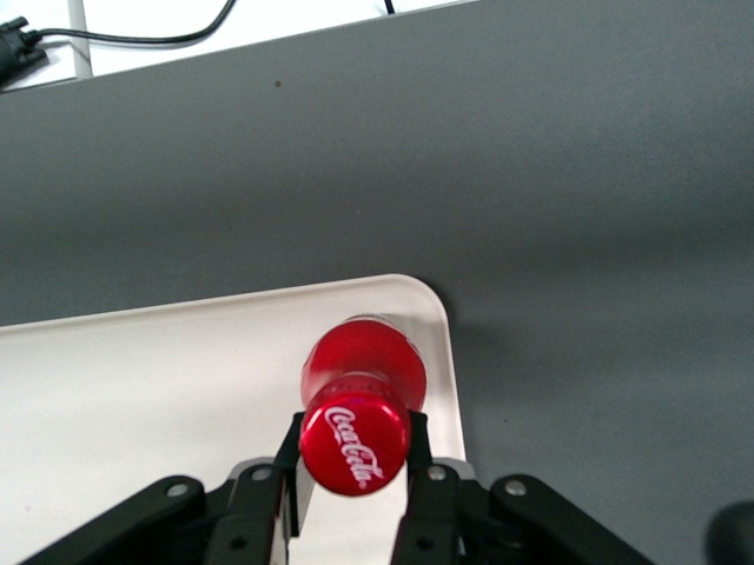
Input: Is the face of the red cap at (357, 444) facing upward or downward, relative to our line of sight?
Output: Downward
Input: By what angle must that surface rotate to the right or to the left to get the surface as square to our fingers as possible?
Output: Turn it to the right by 1 degree
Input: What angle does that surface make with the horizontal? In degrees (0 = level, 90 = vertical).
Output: 11 degrees
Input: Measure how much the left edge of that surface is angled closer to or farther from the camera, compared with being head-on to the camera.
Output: Farther from the camera by 5 degrees
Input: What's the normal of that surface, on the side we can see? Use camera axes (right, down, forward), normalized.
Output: x=-0.04, y=0.11, z=-0.99
